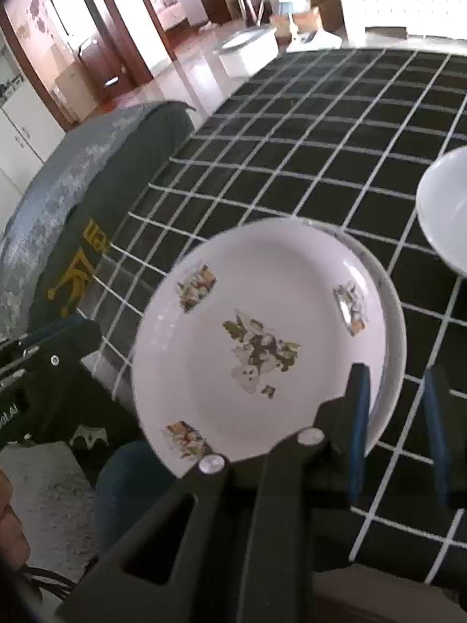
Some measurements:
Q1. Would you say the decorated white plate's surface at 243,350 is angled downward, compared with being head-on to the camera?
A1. no

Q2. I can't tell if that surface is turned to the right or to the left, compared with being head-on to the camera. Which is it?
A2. left

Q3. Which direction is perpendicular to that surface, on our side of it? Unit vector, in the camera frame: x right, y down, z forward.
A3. [-0.48, -0.32, -0.81]

